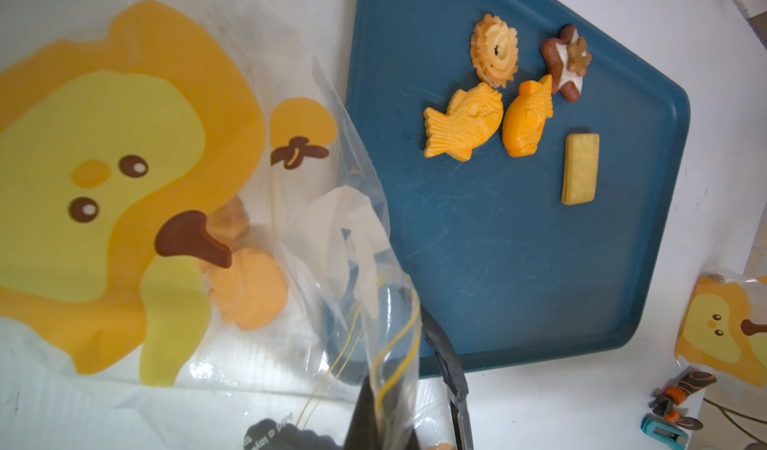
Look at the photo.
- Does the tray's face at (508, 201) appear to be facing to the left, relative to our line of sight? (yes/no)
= no
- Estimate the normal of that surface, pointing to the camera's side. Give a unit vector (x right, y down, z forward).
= x=0.39, y=0.12, z=-0.91
